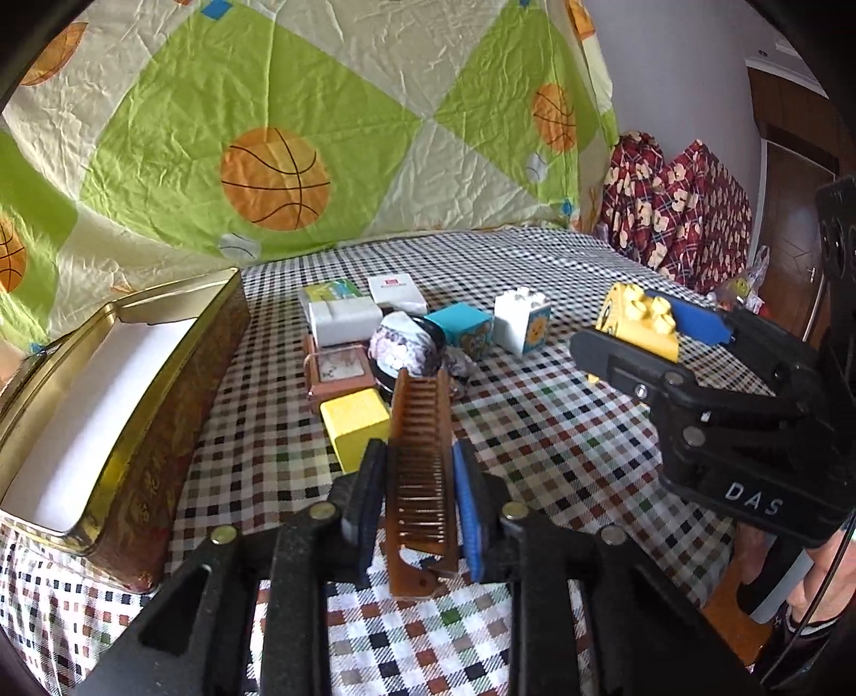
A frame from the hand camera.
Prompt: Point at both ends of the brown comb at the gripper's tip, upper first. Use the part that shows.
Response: [423, 369] and [418, 598]

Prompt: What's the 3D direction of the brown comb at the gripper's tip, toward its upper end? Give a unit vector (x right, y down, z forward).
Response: (0.00, -0.66, 0.75)

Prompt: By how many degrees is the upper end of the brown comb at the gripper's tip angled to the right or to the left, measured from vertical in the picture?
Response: 1° to the right.

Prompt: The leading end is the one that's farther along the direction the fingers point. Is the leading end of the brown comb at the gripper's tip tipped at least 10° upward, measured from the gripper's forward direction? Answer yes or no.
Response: Yes.

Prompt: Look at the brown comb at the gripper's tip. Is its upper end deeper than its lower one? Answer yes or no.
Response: Yes.

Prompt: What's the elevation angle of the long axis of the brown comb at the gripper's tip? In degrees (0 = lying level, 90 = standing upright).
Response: 9°.

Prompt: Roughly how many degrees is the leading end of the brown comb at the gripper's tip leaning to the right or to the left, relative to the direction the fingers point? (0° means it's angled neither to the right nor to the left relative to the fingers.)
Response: 2° to the right.

